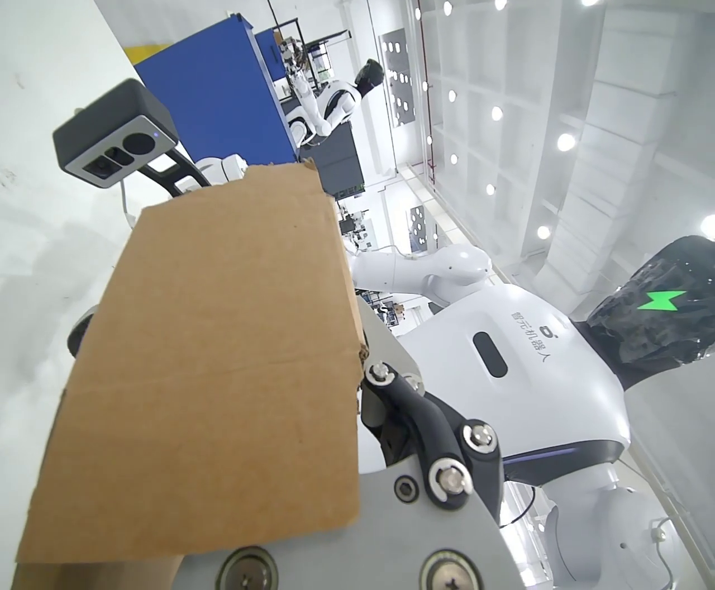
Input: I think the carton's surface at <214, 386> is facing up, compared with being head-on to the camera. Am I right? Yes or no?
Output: yes
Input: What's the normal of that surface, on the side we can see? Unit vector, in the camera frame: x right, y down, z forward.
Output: (0.06, -0.59, -0.80)
